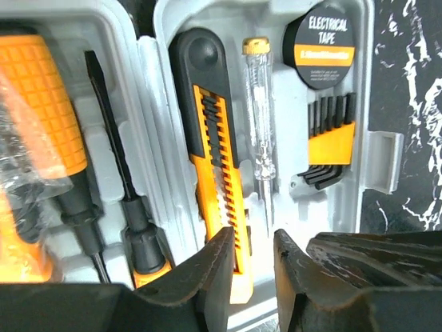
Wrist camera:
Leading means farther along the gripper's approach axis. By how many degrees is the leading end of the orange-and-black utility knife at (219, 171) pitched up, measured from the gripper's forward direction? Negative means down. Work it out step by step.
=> Ends: upper (187, 29); lower (249, 301)
Axis, lower to upper (right, down, forward): [-0.20, -0.92, -0.34]
Fingers: [0.08, -0.70, 0.71]
Result: 67
